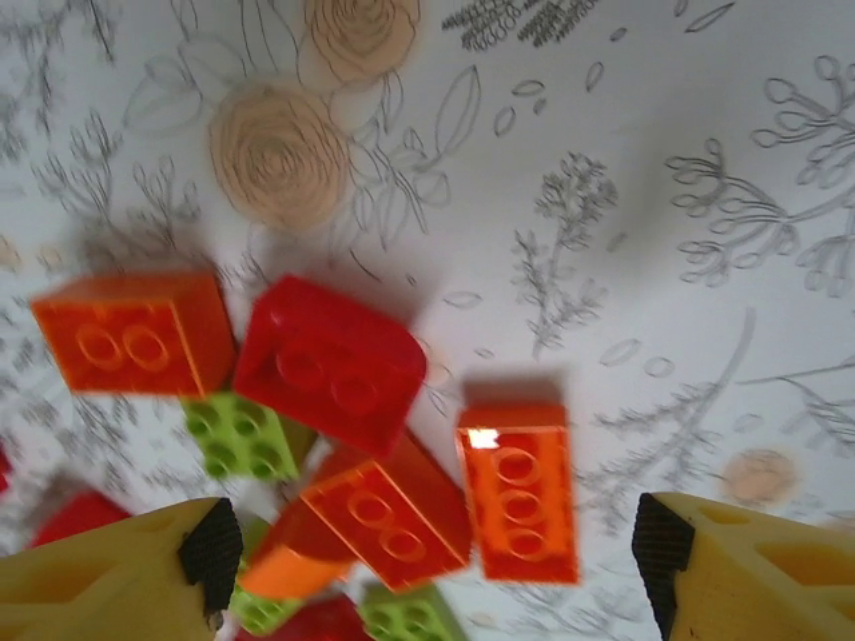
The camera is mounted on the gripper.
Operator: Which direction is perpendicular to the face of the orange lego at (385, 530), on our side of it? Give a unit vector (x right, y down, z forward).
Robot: (-0.18, 0.43, -0.89)
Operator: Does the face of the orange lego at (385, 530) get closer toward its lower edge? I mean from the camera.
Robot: No
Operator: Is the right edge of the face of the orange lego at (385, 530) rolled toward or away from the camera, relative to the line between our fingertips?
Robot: Toward the camera
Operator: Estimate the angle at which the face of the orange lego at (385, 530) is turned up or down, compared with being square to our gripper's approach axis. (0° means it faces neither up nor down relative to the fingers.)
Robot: 0 degrees
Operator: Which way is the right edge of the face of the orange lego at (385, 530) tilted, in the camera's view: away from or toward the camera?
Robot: Toward the camera
